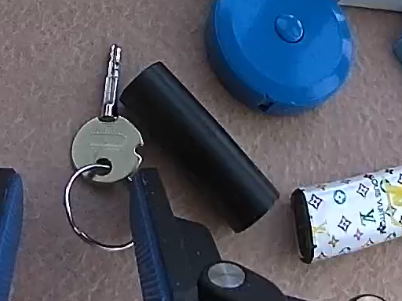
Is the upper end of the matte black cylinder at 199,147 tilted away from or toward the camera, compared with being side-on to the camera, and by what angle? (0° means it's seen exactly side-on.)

1° away from the camera.

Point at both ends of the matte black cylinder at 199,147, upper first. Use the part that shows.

135,76 and 262,217

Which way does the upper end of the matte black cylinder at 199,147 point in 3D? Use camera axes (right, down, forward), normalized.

x=-0.67, y=-0.74, z=0.00

